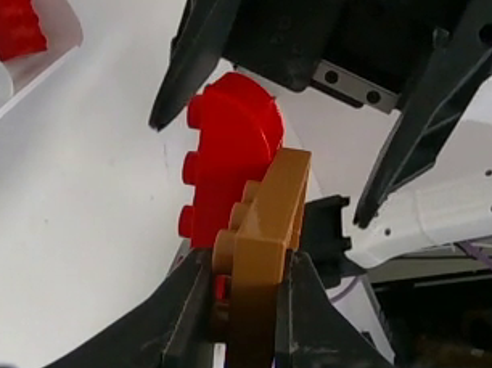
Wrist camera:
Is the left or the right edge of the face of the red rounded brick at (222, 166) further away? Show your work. Normal (right, down, forward): [-0.23, 0.32, -0.92]
Result: Left
